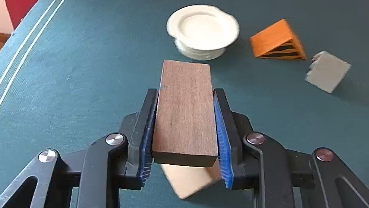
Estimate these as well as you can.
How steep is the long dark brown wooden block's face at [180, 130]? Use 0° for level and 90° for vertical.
7 degrees
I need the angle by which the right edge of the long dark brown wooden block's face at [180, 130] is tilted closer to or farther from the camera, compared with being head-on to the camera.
Farther by 3 degrees
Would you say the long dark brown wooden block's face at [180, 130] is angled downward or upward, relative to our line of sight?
Up
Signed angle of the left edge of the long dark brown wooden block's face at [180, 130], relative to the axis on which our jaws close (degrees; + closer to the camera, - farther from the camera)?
3
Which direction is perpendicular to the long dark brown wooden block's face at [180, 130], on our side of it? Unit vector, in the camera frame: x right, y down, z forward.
x=0.06, y=-0.61, z=-0.79
